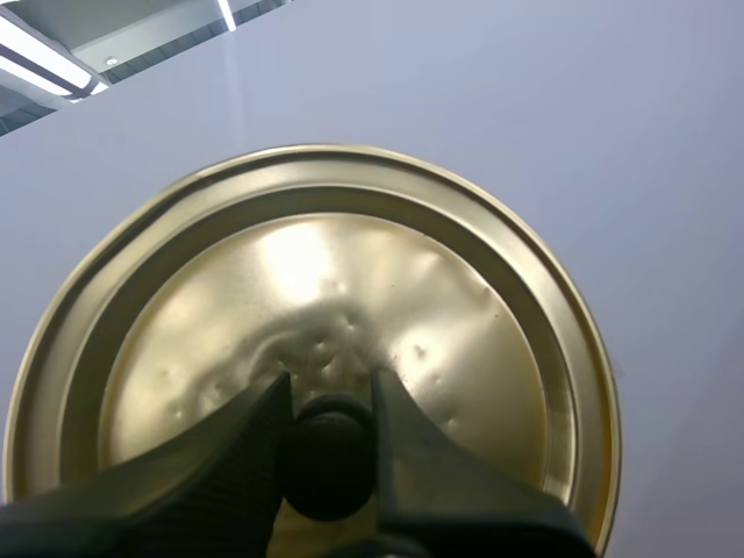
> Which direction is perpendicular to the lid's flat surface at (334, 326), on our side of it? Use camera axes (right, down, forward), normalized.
(0.01, -0.10, -1.00)
